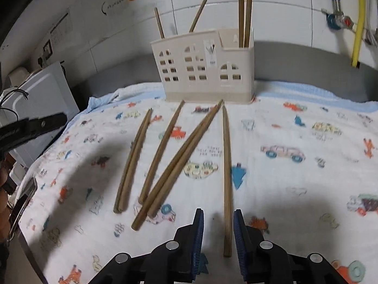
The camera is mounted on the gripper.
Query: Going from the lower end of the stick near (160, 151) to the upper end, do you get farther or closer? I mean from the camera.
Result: Farther.
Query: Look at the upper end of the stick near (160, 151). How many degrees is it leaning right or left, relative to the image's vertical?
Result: 22 degrees right.
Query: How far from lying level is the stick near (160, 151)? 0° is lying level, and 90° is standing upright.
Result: 0 degrees.
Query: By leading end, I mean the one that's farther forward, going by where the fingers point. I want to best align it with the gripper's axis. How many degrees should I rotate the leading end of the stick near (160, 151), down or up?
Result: Turn it 34 degrees down.
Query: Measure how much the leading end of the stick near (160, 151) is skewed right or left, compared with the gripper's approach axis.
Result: 3 degrees right.
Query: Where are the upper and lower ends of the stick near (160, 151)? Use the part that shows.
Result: (183, 100) and (141, 204)
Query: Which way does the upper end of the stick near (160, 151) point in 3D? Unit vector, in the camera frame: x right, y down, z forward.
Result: (0.16, -0.62, 0.76)
